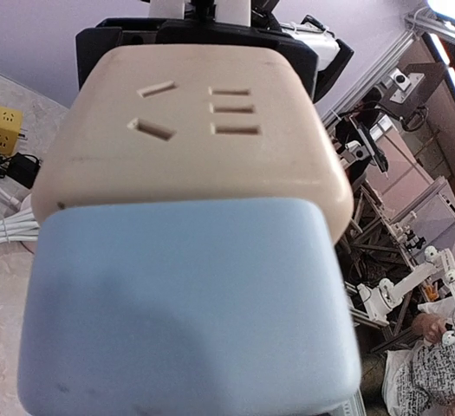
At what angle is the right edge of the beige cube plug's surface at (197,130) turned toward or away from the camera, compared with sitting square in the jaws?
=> 0°
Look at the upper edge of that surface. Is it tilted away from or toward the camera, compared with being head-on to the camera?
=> away from the camera
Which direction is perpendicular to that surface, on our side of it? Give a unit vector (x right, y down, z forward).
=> x=0.09, y=-0.63, z=-0.77
